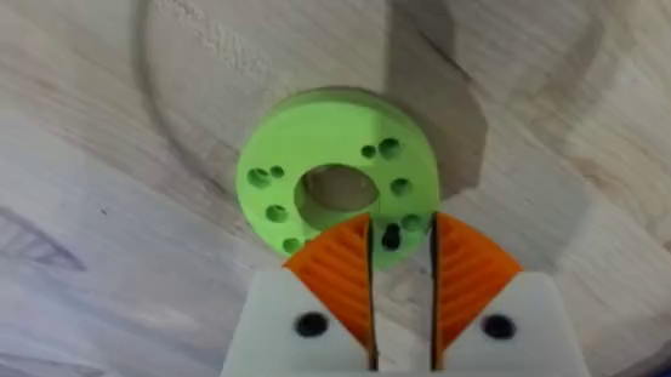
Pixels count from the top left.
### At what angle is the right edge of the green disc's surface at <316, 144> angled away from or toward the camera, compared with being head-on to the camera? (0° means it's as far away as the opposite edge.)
11 deg toward

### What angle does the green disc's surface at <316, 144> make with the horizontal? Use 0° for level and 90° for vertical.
1 deg

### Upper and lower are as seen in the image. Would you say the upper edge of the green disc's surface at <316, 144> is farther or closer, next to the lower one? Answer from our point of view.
Closer

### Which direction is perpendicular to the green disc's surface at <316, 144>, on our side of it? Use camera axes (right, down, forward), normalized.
(-0.13, 0.52, -0.84)

